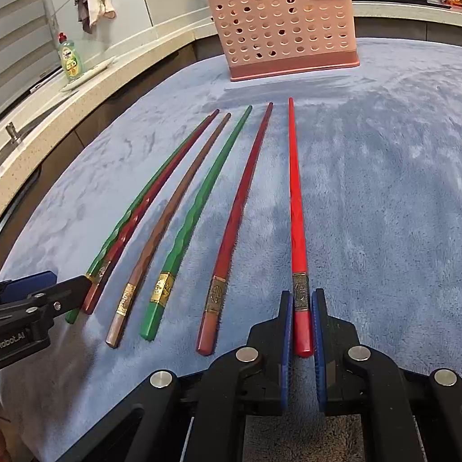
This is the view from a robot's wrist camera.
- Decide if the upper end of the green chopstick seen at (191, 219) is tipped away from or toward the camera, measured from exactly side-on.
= away
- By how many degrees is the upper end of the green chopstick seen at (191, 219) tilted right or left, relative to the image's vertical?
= right by 24 deg
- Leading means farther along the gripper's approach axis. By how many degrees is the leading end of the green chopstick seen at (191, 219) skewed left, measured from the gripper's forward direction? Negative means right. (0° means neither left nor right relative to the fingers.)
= -7
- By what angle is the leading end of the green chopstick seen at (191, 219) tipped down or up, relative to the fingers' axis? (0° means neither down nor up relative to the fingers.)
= up by 35 deg
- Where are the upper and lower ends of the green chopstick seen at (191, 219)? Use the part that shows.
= (251, 105) and (146, 340)
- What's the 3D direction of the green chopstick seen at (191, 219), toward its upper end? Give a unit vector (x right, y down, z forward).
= x=0.26, y=-0.76, z=0.59
